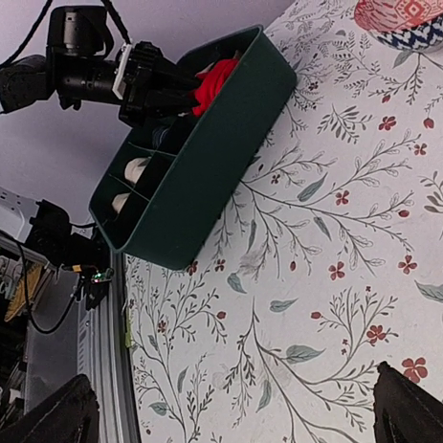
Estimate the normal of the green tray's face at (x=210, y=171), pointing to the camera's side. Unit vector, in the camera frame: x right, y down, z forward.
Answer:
(0.55, 0.29, -0.78)
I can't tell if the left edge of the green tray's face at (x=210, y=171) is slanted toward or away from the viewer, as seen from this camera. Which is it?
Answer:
Toward.
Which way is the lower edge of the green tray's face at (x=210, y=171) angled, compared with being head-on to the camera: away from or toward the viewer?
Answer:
Away.
